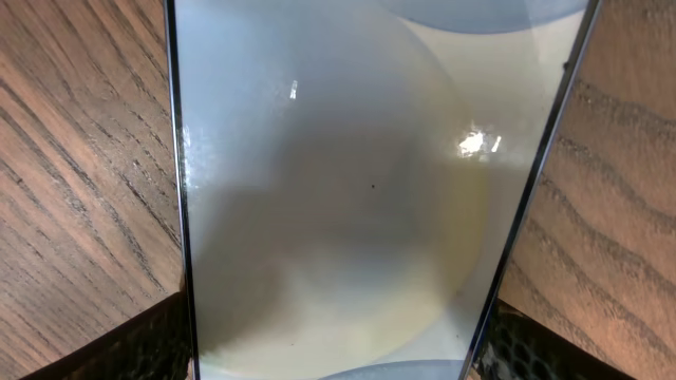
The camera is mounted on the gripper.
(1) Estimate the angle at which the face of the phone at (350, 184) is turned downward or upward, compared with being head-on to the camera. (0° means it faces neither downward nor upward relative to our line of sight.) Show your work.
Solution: Normal (right, down, forward): [0.00, 0.32, -0.95]
Result: 18 degrees down
